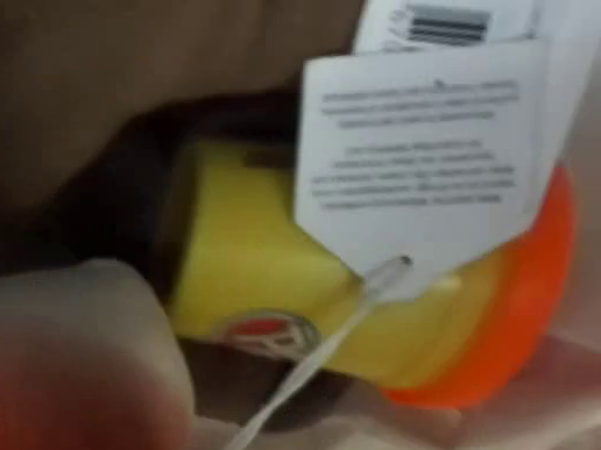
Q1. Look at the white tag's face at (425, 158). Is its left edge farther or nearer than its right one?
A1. Nearer

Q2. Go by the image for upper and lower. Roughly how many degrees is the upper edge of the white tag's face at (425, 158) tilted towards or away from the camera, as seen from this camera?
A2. Towards the camera by 4°

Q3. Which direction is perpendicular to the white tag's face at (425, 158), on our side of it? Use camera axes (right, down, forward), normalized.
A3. x=0.28, y=0.11, z=-0.95

